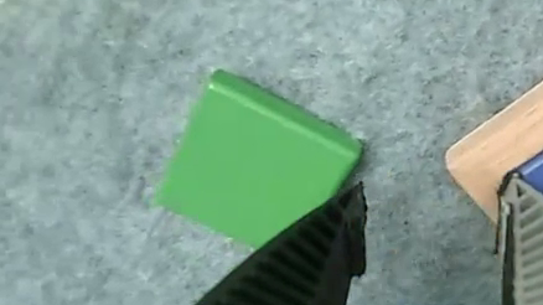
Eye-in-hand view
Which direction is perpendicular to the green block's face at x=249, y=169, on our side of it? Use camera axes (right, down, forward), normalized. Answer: (-0.22, 0.44, -0.87)
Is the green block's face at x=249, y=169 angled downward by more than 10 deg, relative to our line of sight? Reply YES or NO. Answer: YES
